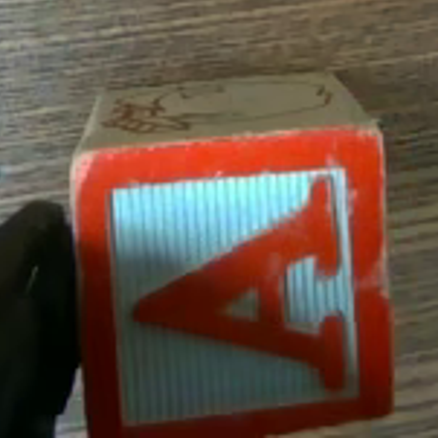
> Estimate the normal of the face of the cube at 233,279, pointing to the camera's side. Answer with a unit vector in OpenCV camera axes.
[0.00, 0.29, -0.96]
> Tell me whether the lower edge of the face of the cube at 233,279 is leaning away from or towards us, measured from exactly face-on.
Away from us
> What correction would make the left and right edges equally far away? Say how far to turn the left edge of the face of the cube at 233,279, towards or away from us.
Turn it away from us by 1°
